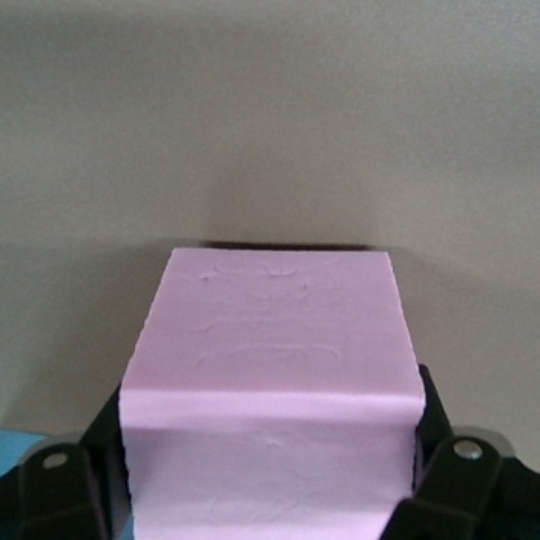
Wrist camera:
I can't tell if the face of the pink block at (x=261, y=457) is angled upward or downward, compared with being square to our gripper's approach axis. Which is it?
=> down
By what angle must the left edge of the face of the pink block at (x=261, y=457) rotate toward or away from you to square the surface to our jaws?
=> turn it away from me by 2°
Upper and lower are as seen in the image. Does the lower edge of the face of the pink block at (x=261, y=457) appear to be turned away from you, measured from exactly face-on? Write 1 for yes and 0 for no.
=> 1
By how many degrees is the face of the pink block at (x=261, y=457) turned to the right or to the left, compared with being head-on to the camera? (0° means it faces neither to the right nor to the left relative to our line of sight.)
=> left by 2°
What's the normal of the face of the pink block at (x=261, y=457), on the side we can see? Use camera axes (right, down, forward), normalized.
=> x=-0.03, y=0.44, z=-0.90
